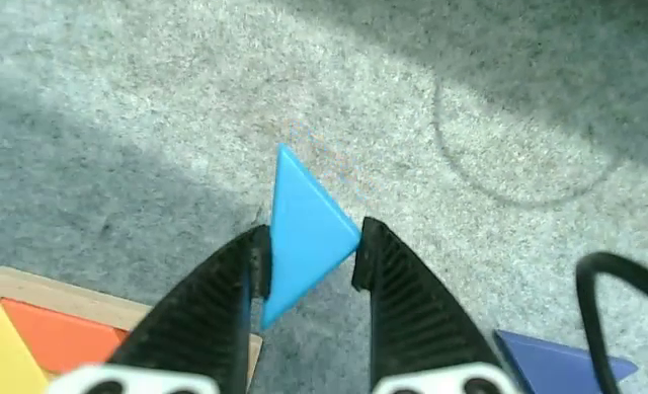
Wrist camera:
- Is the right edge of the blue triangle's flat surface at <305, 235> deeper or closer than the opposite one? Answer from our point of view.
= Closer
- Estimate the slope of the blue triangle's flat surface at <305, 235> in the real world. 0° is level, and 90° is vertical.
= 19 degrees
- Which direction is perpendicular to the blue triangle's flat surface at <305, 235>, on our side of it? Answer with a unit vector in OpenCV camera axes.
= (-0.24, -0.07, -0.97)
